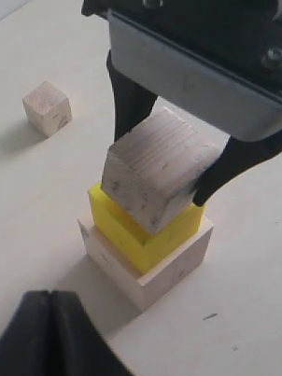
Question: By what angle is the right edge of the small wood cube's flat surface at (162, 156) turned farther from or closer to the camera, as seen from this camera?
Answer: Farther by 8°

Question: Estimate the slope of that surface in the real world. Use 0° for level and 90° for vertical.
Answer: 5°

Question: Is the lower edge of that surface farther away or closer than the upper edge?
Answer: Closer

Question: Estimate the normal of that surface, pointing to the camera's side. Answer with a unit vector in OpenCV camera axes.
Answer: x=0.08, y=-0.52, z=-0.85

